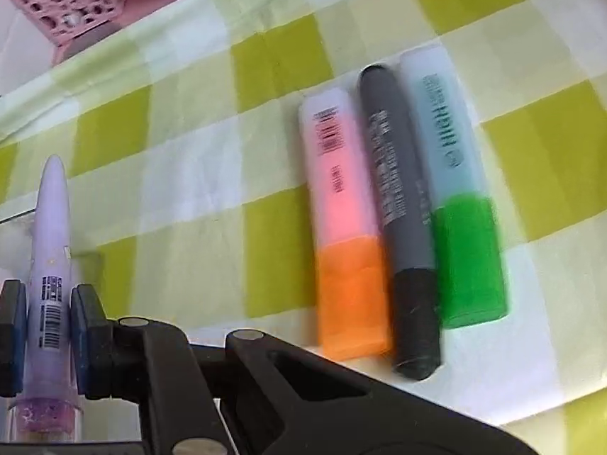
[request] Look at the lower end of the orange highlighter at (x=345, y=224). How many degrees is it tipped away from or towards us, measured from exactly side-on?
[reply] 34° towards us
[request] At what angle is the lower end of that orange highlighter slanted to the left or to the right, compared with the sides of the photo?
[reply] 6° to the right
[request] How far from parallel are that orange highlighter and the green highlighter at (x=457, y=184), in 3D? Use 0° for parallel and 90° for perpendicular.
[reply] 4°
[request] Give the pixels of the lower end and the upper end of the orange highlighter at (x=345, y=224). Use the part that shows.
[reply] (x=353, y=360) and (x=323, y=89)
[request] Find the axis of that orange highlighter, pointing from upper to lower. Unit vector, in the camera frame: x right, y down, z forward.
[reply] [0.06, 0.84, -0.53]
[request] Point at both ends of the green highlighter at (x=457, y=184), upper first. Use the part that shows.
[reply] (x=420, y=47) and (x=476, y=324)
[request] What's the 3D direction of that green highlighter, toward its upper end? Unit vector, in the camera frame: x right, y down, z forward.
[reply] [-0.01, -0.86, 0.52]
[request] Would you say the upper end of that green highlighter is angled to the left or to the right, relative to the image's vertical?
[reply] to the left
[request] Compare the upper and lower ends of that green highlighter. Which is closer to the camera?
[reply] the lower end
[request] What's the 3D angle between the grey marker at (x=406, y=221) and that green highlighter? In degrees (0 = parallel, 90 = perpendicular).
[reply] 1°
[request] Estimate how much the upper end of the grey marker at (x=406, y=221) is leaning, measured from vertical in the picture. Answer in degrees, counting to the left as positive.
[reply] 8
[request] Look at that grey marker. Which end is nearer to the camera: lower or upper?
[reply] the lower end
